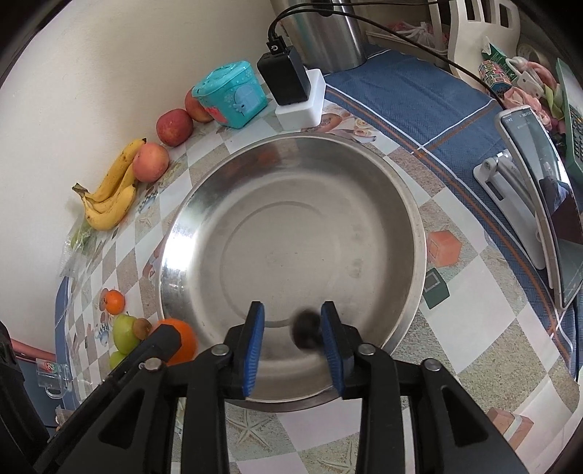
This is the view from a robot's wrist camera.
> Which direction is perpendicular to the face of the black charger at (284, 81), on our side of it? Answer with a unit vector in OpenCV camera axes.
x=-0.11, y=0.93, z=-0.35
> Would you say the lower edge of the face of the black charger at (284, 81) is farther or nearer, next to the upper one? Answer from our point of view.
farther
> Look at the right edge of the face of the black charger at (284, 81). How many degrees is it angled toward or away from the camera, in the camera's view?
8° toward
